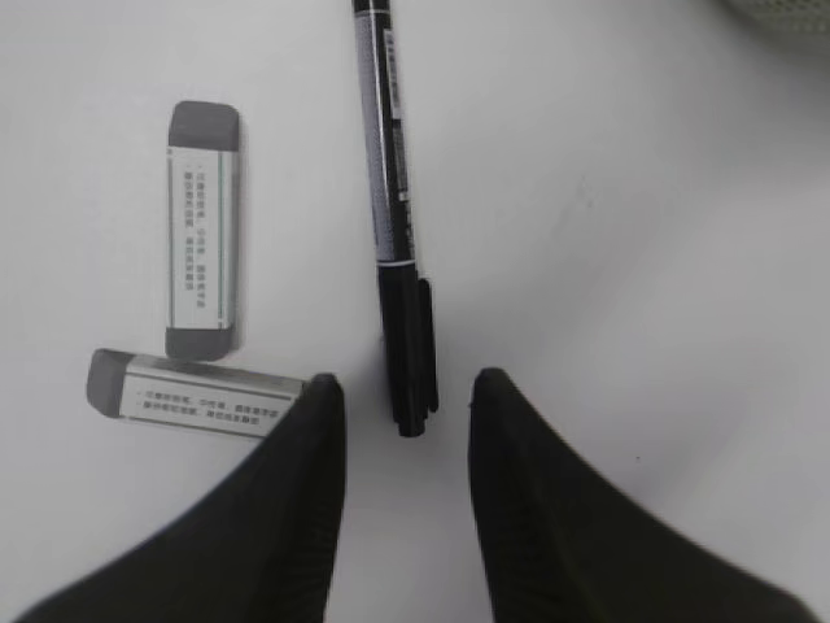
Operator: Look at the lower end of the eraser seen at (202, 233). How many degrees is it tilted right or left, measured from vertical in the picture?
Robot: Left by 1°
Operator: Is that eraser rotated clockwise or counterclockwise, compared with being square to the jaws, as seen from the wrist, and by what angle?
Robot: Clockwise by 5°
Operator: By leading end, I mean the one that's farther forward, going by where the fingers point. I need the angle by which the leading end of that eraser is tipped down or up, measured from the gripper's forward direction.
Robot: Up by 75°
